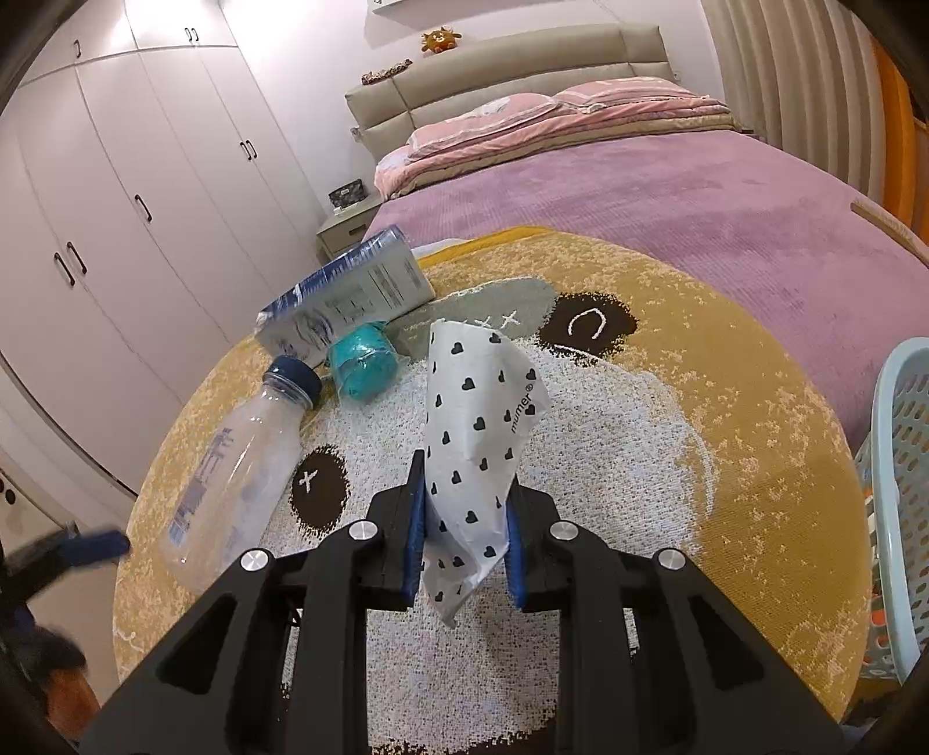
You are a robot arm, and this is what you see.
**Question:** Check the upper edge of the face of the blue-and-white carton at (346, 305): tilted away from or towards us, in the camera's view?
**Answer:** Towards

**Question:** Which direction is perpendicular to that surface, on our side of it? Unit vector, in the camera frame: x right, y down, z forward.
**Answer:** (0.32, 0.61, -0.72)

